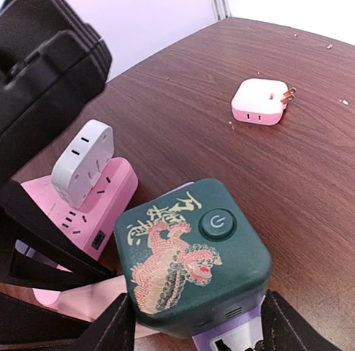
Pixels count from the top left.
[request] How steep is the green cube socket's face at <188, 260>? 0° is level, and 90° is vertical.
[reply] 5 degrees
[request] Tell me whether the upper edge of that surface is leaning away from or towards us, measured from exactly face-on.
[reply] away
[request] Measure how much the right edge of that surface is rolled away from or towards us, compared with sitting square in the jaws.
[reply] towards by 9 degrees
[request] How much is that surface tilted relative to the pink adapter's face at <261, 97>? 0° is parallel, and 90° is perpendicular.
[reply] 5 degrees
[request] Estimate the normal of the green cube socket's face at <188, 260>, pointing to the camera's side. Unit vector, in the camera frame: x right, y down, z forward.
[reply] (-0.23, -0.64, -0.73)
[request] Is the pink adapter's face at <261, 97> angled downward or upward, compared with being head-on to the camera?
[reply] up
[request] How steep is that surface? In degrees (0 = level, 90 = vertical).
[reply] 2 degrees
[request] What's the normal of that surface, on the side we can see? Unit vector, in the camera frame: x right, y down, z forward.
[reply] (-0.28, -0.58, -0.76)
